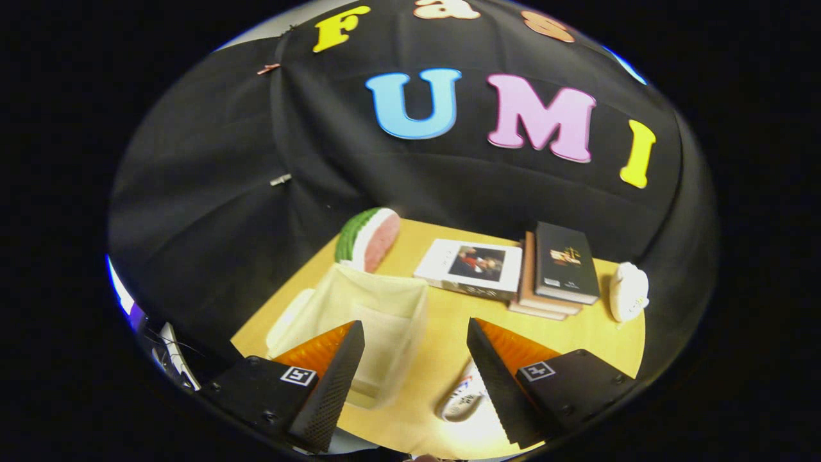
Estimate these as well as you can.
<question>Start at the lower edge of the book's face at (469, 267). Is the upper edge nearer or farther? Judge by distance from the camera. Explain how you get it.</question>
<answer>Normal (right, down, forward): [-0.22, -0.83, -0.51]
Result: farther</answer>
